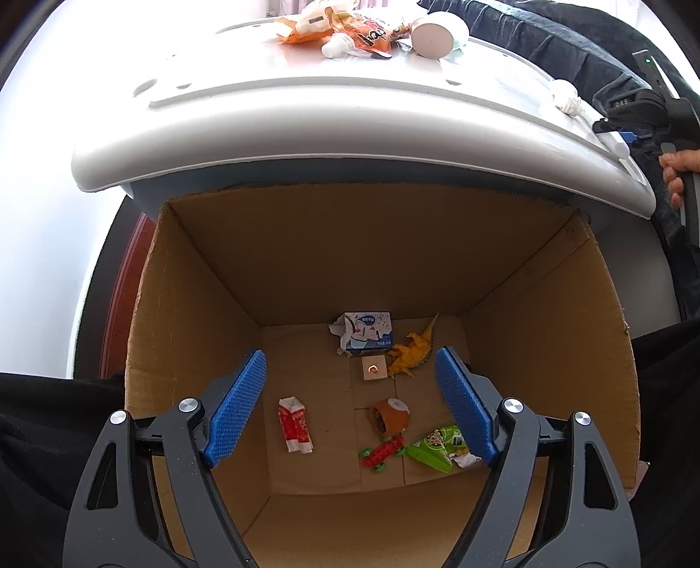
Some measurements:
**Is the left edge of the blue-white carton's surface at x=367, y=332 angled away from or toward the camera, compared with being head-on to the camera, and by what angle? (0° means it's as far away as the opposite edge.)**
toward by 11°

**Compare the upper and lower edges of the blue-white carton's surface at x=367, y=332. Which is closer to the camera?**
lower

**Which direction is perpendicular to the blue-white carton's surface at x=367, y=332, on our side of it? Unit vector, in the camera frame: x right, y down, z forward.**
(0.12, -0.34, -0.93)

